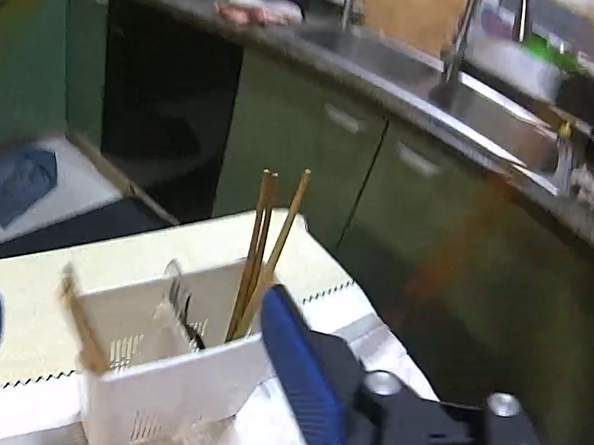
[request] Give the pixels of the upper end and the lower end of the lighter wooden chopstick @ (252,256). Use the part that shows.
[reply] (272,170) and (229,341)
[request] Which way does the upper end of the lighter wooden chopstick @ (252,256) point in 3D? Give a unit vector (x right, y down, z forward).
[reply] x=0.23, y=-0.92, z=-0.32
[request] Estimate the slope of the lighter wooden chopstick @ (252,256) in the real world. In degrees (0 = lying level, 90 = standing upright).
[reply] 71 degrees
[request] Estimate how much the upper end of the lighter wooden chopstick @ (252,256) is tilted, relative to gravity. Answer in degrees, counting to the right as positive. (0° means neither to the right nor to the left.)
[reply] -5
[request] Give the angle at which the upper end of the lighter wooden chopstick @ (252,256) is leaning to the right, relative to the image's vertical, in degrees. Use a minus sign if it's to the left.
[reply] 14
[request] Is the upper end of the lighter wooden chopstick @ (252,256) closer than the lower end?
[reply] yes
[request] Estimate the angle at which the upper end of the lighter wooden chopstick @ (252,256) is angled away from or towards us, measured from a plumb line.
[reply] 18 degrees away
